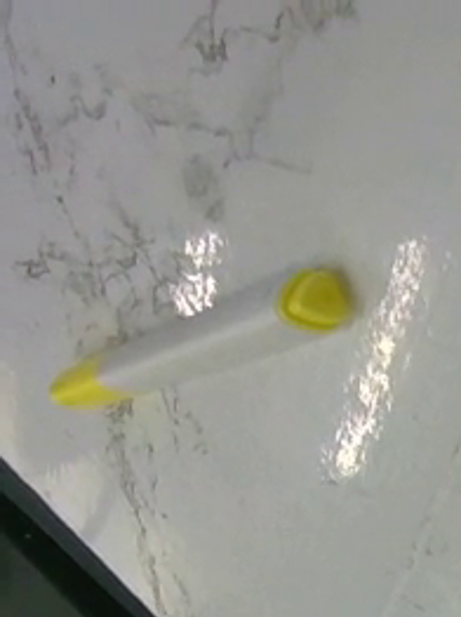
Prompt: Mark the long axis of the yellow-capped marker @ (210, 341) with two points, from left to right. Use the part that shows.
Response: (52, 399) and (350, 289)

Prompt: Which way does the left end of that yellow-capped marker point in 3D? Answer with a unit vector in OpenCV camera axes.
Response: x=-0.47, y=0.23, z=0.85

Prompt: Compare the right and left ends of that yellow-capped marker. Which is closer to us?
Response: right

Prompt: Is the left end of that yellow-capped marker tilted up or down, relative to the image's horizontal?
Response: down

